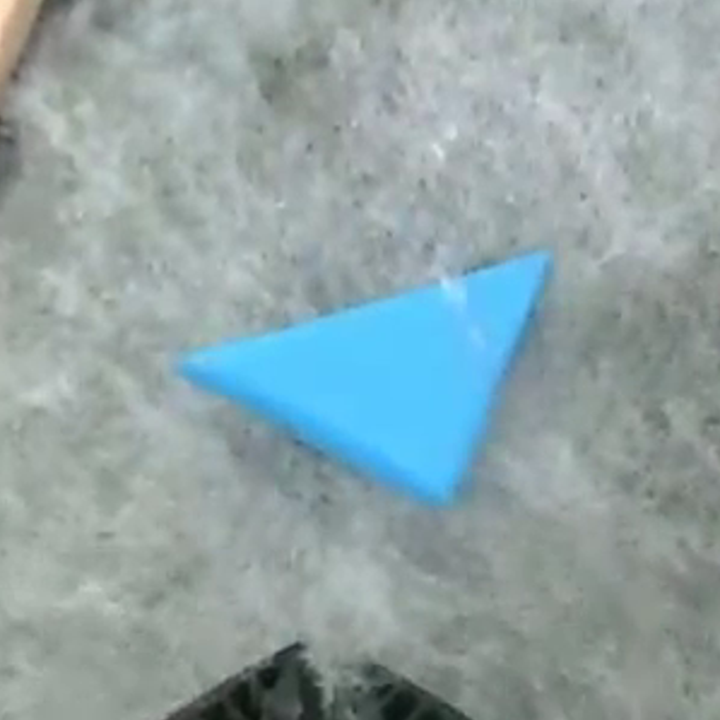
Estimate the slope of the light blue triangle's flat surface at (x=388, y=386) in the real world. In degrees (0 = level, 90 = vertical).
5°.
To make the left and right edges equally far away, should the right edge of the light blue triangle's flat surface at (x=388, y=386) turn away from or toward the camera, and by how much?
Turn it 13° toward the camera.
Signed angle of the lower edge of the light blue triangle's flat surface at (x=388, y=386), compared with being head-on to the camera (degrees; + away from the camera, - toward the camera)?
-12
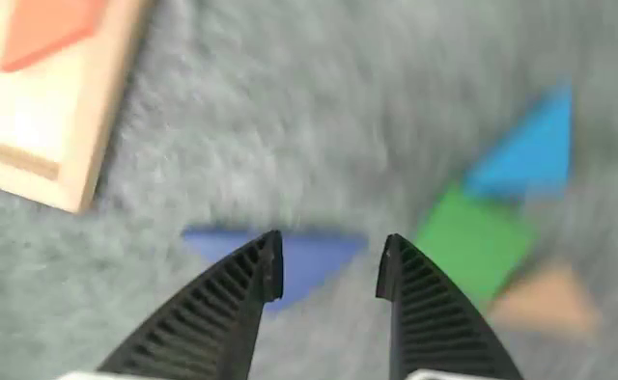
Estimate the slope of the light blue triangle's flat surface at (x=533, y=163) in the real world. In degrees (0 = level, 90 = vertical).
3°.
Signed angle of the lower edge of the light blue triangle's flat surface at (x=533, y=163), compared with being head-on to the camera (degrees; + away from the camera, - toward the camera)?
13
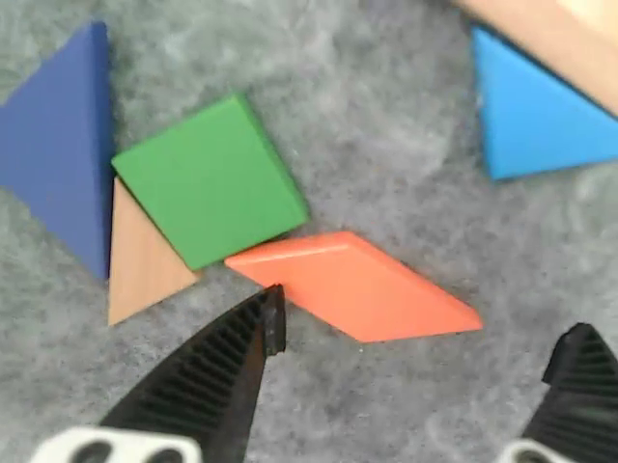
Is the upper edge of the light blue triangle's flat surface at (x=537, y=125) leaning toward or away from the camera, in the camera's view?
Toward the camera.
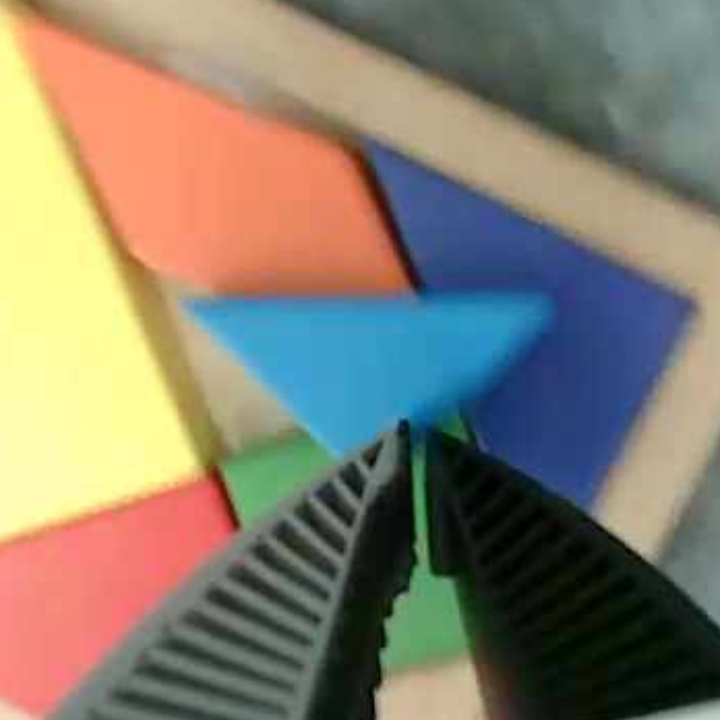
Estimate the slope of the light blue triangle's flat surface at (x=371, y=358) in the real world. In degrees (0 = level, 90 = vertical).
3°.
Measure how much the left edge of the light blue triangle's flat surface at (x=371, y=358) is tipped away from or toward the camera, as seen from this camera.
14° away from the camera.
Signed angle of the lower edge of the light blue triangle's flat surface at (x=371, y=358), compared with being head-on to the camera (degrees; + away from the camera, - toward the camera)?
8
